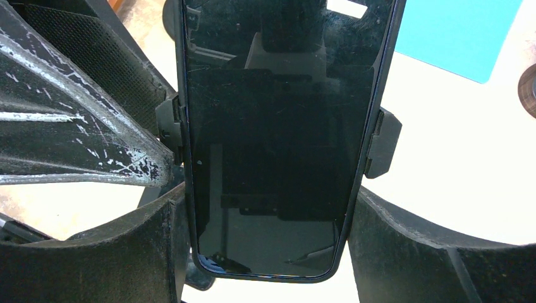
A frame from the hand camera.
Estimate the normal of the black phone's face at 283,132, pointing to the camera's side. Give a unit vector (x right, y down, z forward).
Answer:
x=-0.03, y=0.40, z=-0.92
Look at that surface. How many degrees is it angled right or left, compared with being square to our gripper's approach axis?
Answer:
left by 1°
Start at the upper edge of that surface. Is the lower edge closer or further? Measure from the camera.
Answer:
further
